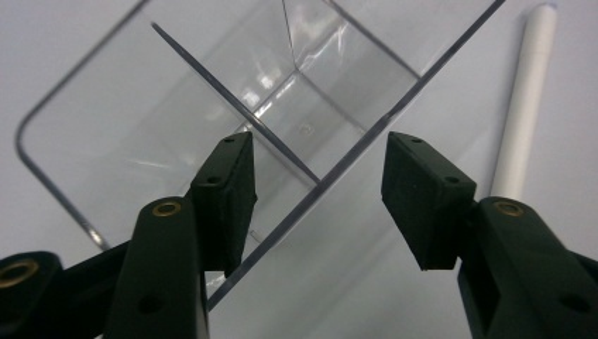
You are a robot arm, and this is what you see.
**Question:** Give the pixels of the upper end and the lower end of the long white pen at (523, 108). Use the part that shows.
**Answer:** (545, 4) and (505, 198)

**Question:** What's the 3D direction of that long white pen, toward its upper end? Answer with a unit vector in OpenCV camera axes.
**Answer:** [0.21, -0.98, 0.01]

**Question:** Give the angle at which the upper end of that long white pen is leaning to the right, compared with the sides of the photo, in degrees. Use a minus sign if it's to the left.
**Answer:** 12

